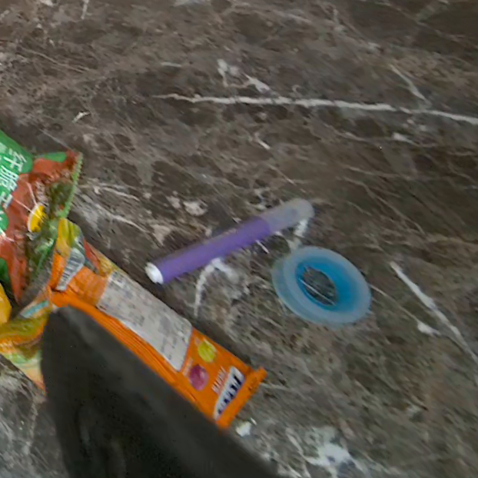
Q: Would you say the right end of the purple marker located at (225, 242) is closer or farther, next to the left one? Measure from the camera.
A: Farther.
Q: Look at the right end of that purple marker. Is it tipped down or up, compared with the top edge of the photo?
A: Up.
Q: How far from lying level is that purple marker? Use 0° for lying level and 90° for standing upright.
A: 2°.
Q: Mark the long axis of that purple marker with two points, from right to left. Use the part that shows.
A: (311, 203) and (149, 277)
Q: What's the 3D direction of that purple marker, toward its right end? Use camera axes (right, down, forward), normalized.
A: (0.76, -0.46, 0.46)
